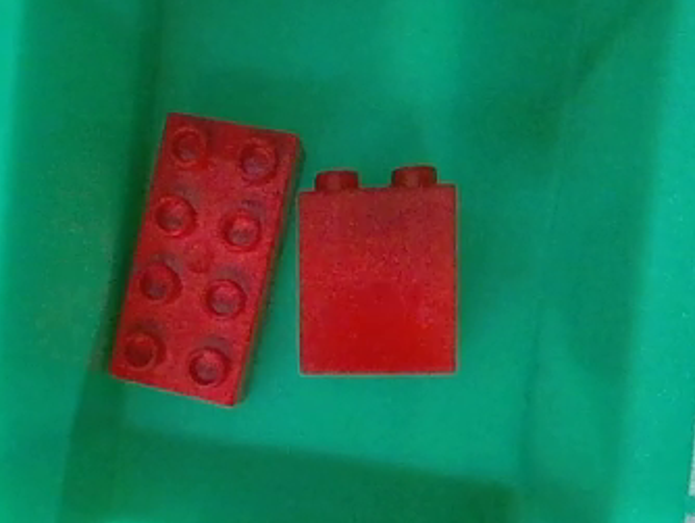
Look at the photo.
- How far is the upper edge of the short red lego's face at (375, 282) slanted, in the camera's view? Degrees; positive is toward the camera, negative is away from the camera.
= -4
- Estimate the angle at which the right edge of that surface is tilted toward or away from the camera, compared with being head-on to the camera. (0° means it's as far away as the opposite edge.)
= away from the camera by 2°
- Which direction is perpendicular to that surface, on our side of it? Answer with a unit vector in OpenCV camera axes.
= (0.00, -0.09, -1.00)
